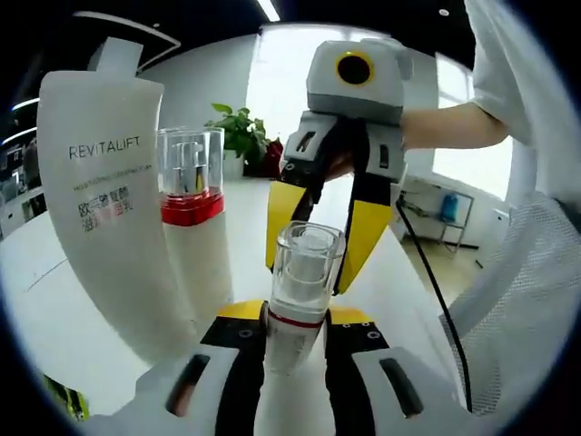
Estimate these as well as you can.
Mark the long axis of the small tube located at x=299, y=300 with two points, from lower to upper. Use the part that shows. x=281, y=374 and x=315, y=223
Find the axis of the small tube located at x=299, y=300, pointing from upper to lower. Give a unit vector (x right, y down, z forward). [-0.15, 0.97, 0.20]
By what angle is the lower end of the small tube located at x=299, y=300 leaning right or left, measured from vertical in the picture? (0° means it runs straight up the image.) 12 degrees left
